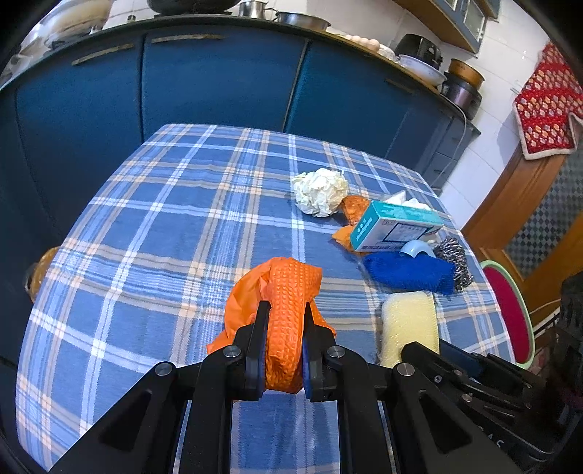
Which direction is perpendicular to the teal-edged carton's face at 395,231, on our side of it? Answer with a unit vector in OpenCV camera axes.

[0.14, 0.73, -0.67]

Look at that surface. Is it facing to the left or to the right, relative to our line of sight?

Right

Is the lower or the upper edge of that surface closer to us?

Upper

